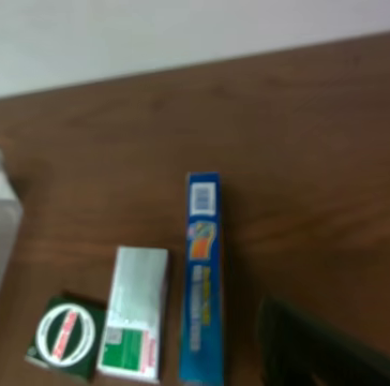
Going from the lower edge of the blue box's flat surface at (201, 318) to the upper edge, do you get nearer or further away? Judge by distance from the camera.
further away
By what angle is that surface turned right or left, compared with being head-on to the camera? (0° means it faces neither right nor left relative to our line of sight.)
1° left
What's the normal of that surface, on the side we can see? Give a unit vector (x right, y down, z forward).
(-0.05, -0.57, -0.82)
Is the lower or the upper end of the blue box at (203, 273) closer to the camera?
lower
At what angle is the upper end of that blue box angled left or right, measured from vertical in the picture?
1° right
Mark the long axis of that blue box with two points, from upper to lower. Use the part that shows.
(203, 173) and (201, 385)
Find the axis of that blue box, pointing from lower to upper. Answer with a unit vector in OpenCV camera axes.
(0.02, -0.80, 0.60)
